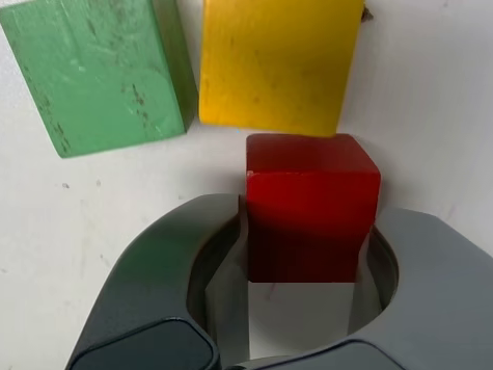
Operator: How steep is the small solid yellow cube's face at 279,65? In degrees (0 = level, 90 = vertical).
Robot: 0°
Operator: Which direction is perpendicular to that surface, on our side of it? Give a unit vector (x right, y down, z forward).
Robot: (0.00, 0.37, -0.93)
